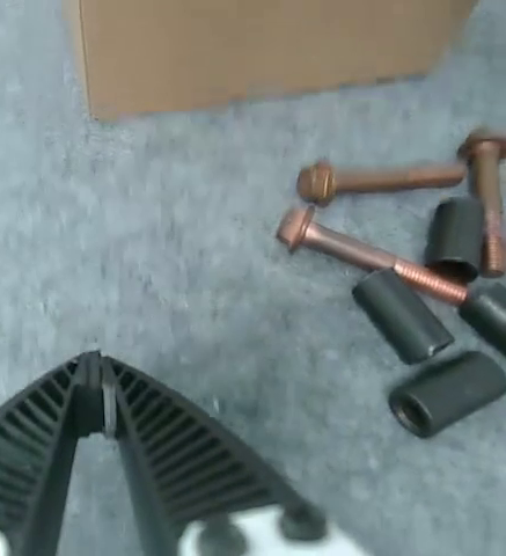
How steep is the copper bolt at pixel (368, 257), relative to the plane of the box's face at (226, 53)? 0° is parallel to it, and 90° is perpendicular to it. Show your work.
Ends: left (281, 222); right (467, 296)
Axis, right to left (right, down, forward): x=-0.92, y=-0.40, z=-0.03
Other normal: x=0.28, y=0.84, z=-0.46
Result: 35 deg
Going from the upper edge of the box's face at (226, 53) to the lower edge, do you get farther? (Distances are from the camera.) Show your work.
Normal (right, down, forward): x=0.28, y=0.84, z=-0.46
Result: Yes
